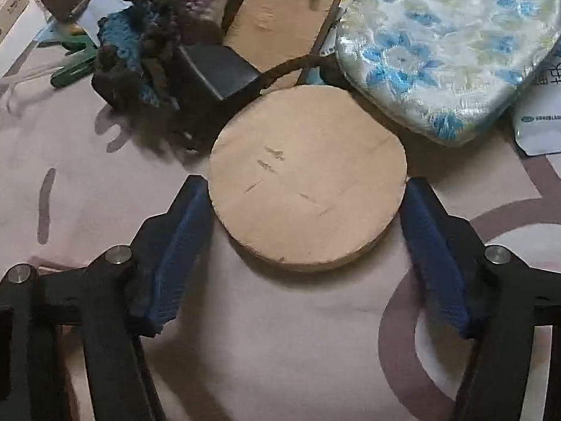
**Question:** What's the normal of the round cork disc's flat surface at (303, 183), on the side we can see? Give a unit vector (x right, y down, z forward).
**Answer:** [-0.13, -0.25, -0.96]

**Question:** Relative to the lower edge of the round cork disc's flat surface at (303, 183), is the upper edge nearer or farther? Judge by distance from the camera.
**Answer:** farther

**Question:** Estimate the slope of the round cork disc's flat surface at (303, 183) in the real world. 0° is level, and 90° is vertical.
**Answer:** 2°

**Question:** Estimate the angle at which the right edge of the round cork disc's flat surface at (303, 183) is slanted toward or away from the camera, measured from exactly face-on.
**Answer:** toward by 5°

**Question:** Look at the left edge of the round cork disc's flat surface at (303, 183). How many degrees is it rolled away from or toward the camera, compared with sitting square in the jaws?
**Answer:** away by 4°

